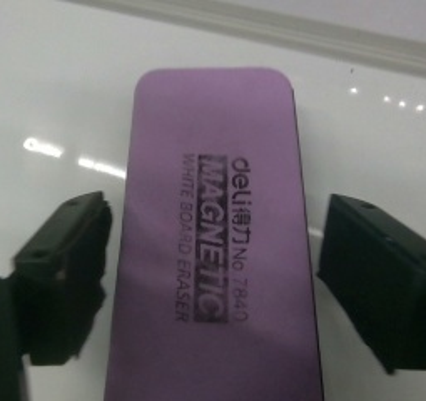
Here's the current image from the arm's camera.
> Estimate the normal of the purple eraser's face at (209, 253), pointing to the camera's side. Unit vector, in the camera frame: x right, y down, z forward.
(0.03, -0.33, -0.94)
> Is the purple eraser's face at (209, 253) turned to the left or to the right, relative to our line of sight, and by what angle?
To the right by 1 degree
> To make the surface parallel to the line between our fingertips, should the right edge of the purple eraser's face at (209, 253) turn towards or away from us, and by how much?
Turn it away from us by 4 degrees
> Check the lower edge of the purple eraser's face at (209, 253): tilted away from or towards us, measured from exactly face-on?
Towards us
